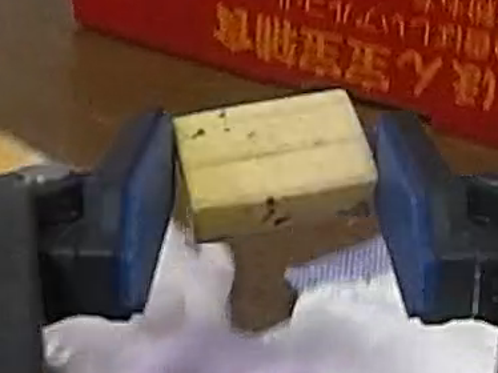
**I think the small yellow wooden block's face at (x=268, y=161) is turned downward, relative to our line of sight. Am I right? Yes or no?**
no

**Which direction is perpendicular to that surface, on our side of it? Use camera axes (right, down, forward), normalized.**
[-0.02, -0.67, -0.75]

